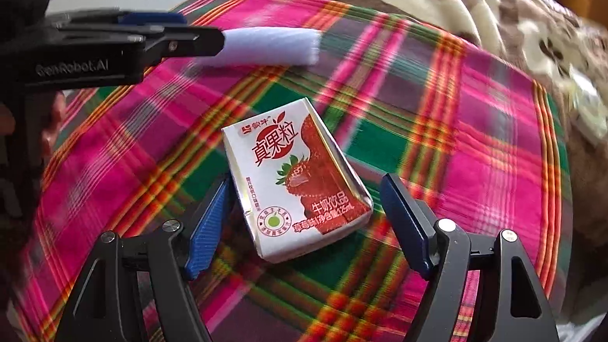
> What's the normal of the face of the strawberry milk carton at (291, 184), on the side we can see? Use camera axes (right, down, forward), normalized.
x=-0.03, y=-0.43, z=-0.90
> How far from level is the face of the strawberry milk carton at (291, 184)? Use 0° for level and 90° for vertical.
2°
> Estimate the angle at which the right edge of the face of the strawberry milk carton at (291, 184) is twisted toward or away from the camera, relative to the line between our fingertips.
2° toward
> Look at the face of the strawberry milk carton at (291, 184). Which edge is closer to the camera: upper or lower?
lower
